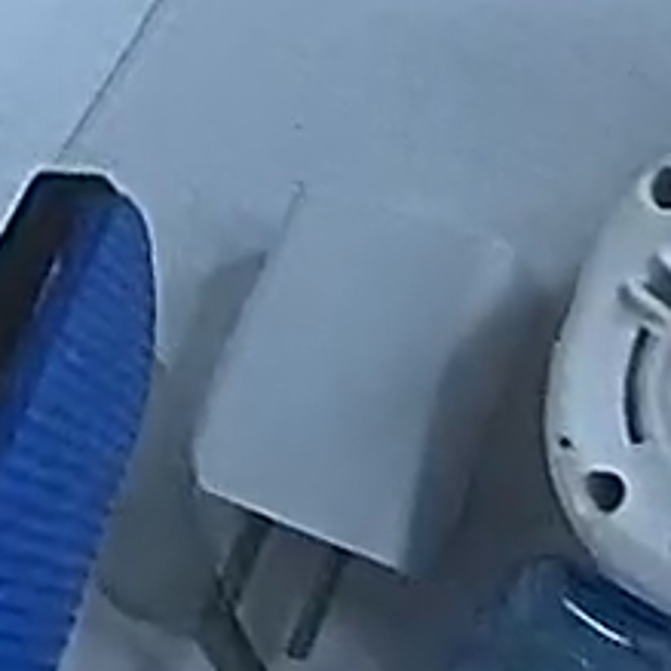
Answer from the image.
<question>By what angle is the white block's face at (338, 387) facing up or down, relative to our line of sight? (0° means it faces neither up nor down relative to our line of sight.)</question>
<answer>13 degrees up</answer>
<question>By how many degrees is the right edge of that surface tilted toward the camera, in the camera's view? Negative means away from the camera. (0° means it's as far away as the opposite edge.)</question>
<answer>19</answer>
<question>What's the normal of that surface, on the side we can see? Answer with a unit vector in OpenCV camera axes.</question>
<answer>x=-0.32, y=-0.23, z=-0.92</answer>
